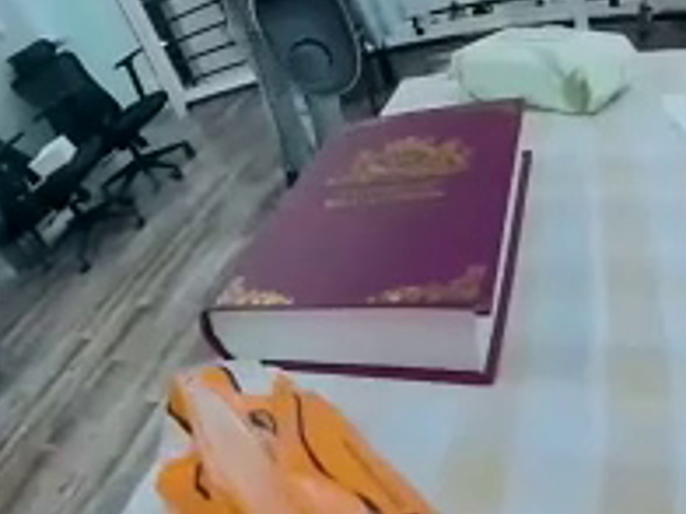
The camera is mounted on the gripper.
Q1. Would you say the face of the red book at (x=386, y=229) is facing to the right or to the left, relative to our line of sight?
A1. left

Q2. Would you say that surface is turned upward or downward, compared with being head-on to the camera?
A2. up

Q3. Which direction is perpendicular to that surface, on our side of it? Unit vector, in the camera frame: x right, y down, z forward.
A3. x=-0.29, y=-0.81, z=-0.51

